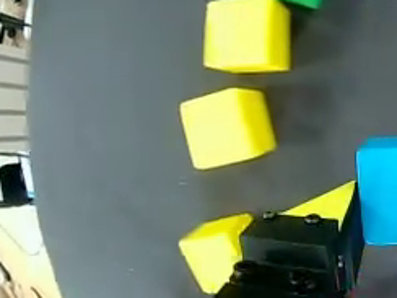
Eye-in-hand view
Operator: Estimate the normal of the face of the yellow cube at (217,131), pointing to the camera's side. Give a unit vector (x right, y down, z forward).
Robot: (-0.51, 0.12, -0.85)
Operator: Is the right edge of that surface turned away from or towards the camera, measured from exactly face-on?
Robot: Towards
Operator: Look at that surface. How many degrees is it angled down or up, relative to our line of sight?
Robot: Down by 5°
